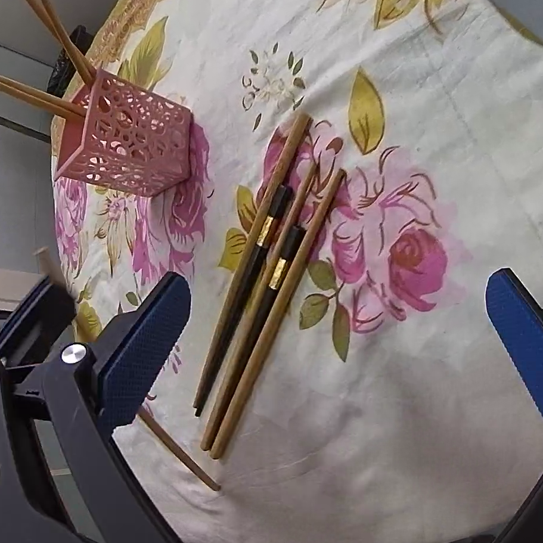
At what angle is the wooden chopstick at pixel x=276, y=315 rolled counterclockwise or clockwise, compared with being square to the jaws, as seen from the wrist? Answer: 24° clockwise
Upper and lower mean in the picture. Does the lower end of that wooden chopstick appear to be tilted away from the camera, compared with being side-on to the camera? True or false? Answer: True
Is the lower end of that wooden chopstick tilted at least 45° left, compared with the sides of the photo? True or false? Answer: False
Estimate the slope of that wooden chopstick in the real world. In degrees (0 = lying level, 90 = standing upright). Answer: 1°
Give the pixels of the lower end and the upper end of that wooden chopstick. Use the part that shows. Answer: x=214, y=458 and x=341, y=169
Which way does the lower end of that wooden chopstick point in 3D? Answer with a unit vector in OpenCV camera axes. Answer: [-0.37, 0.88, 0.30]
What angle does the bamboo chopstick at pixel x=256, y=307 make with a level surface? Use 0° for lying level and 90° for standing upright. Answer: 0°
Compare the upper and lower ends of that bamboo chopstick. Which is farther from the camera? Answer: Lower
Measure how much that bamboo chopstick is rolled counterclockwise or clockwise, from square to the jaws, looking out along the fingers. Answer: 22° clockwise
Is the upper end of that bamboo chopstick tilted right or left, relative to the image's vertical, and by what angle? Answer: 20° right
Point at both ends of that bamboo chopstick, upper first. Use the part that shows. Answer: x=312, y=161 and x=205, y=451
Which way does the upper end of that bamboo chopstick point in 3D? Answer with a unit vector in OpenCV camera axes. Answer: [0.34, -0.90, -0.28]
